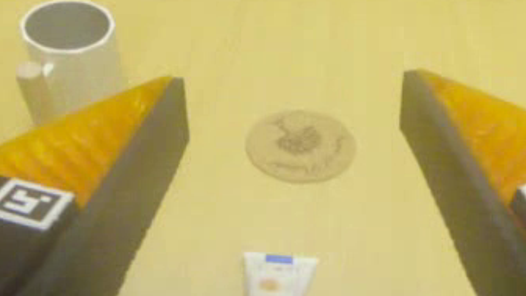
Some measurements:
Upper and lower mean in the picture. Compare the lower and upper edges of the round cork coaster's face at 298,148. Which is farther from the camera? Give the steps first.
Normal (right, down, forward): [0.05, -0.53, -0.85]
Result: the upper edge
